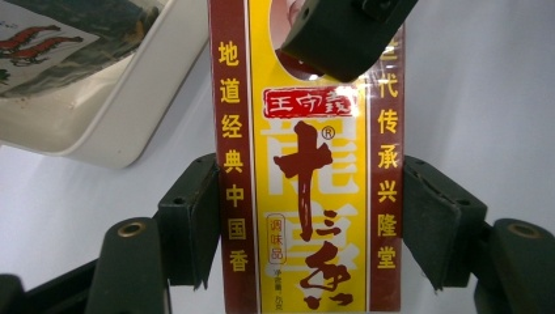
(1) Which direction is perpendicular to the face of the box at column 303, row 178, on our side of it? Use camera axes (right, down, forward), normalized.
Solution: x=-0.03, y=0.08, z=-1.00
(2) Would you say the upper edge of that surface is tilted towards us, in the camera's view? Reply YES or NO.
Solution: YES
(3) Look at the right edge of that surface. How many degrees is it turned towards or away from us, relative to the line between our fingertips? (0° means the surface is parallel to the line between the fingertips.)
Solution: Towards us by 2 deg
